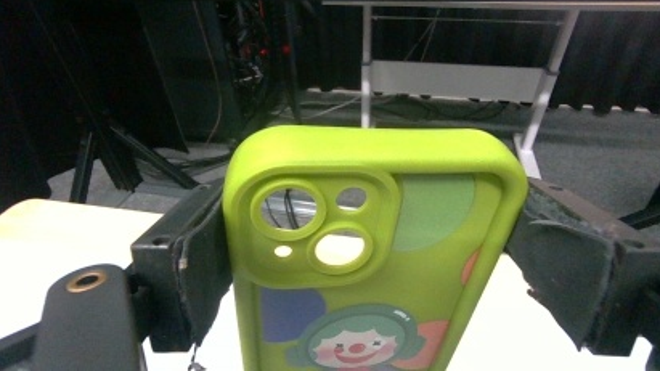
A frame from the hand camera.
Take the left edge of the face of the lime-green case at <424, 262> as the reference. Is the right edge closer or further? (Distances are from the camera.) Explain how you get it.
Normal (right, down, forward): (0.10, 0.52, -0.85)
Result: further
